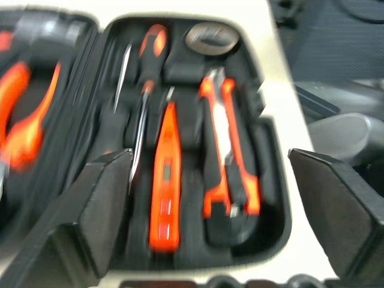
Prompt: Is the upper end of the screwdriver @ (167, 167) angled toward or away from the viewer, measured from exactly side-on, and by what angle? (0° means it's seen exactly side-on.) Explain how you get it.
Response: Ends: upper (171, 87); lower (163, 251)
Axis, lower to upper (right, down, forward): [-0.01, -0.81, 0.59]
Result: Away from the viewer by 34°.

